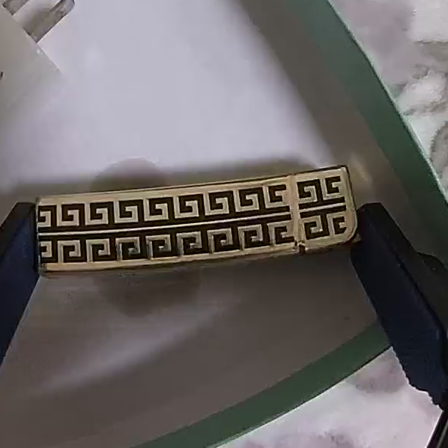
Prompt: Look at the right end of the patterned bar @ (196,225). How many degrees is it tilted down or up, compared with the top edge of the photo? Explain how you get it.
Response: Ends: right (356,201); left (34,237)
Result: up by 6°

